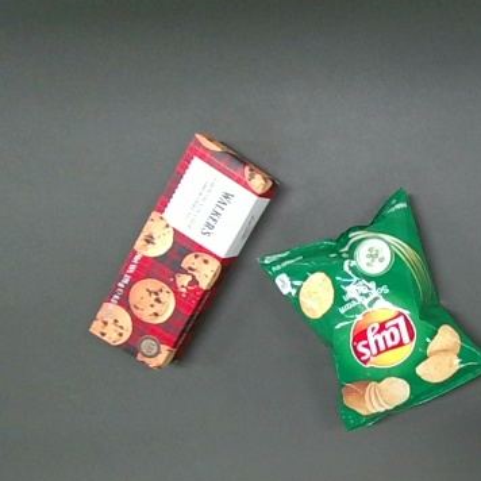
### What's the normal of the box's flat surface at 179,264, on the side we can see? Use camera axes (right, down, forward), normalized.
(-0.30, 0.10, -0.95)

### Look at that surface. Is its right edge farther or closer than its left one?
Closer.

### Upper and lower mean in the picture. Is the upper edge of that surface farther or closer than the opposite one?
Closer.

